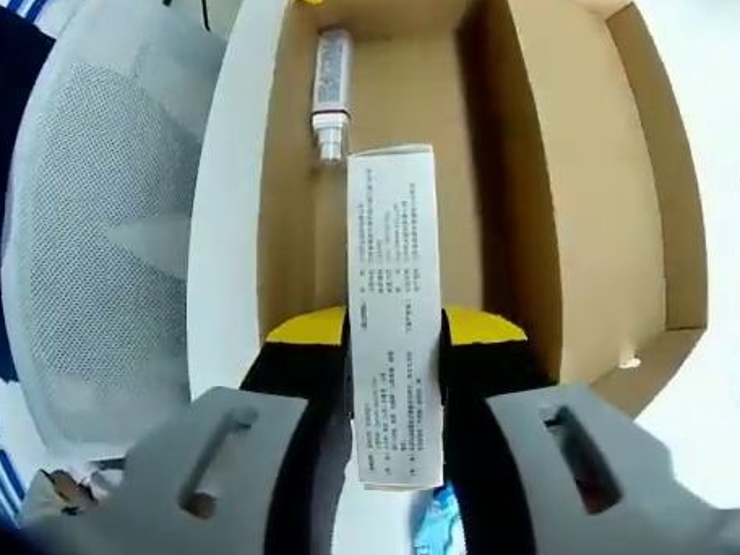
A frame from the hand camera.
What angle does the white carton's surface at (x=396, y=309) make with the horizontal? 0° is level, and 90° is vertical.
1 degree.
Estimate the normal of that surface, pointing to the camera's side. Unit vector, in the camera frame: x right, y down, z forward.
[-0.18, 0.00, -0.98]
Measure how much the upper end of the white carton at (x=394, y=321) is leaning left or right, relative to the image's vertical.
1 degree left.
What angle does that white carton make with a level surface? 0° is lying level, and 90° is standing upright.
1 degree.
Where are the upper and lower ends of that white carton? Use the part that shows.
(x=390, y=147) and (x=399, y=489)
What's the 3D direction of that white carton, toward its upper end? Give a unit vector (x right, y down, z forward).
[-0.01, -1.00, 0.00]
